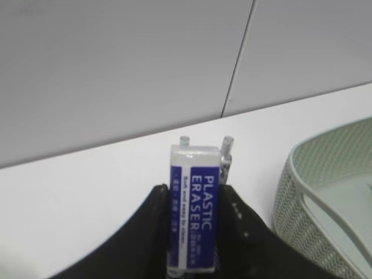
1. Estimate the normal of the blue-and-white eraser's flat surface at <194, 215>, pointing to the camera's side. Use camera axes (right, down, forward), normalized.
x=0.03, y=0.12, z=-0.99
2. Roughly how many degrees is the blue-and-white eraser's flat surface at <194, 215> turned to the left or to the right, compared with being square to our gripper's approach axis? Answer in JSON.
{"direction": "right", "degrees": 2}
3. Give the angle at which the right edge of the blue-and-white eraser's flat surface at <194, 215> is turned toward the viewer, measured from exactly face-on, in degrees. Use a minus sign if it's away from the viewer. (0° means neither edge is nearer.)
-4
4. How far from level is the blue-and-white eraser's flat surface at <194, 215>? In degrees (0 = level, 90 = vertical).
53°.
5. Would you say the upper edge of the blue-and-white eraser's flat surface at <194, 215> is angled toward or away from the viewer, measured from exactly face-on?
Toward.
